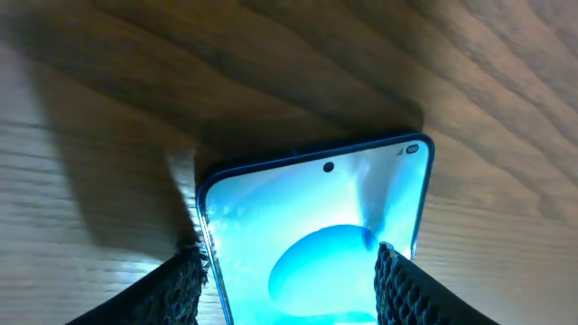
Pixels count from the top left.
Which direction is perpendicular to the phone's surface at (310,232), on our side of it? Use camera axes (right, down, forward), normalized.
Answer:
(0.27, 0.38, -0.88)
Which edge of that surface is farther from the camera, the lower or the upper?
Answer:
lower
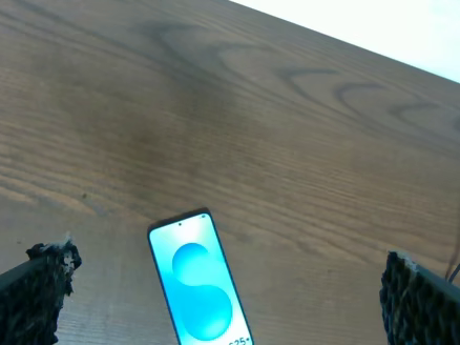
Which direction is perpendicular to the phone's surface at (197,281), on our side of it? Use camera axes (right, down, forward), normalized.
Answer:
(0.26, -0.26, -0.93)
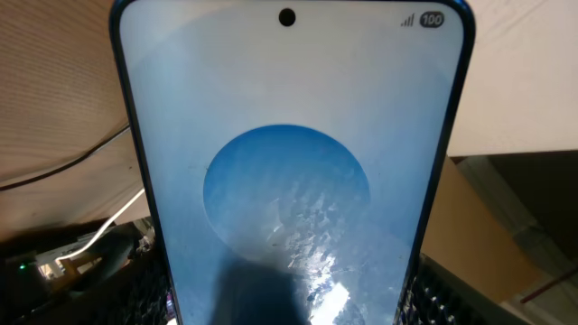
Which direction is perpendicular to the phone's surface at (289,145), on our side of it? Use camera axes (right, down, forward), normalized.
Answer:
(-0.03, 0.39, -0.92)
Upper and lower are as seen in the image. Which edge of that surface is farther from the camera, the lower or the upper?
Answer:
lower
